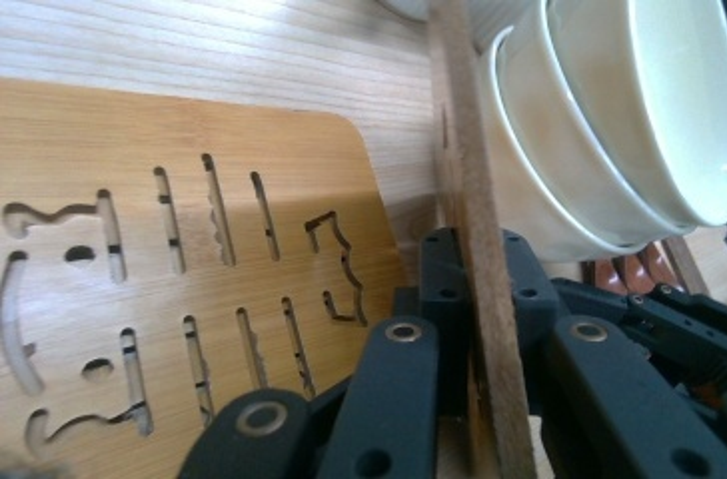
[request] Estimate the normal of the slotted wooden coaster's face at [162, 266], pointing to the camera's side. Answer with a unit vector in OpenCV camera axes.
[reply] x=0.49, y=-0.34, z=-0.80
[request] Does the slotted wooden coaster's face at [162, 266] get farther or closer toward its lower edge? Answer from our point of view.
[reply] Closer
